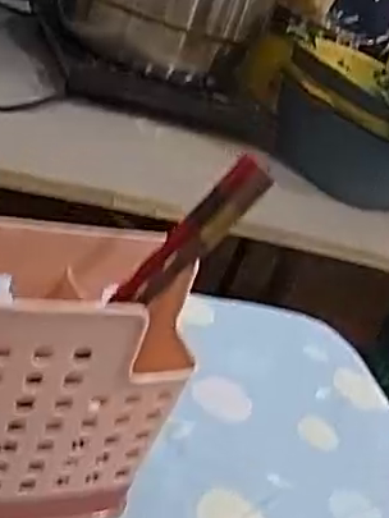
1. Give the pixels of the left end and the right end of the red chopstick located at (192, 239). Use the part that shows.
(119, 309) and (263, 167)
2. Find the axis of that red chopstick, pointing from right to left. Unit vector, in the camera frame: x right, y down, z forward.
[-0.72, 0.67, 0.19]
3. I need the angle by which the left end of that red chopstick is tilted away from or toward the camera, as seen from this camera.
10 deg away from the camera
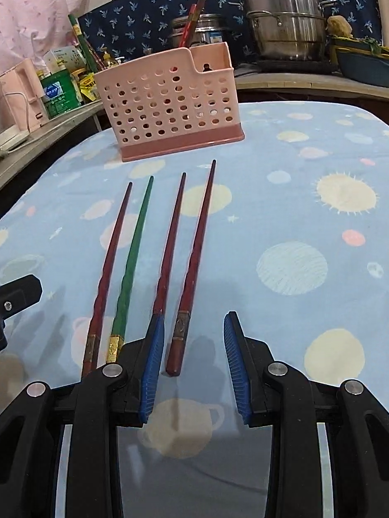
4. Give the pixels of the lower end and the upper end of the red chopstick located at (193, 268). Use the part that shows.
(171, 376) and (214, 160)
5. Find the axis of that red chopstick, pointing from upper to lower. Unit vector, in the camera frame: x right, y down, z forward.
[-0.15, 0.73, -0.66]
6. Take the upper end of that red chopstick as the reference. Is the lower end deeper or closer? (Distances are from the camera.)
closer
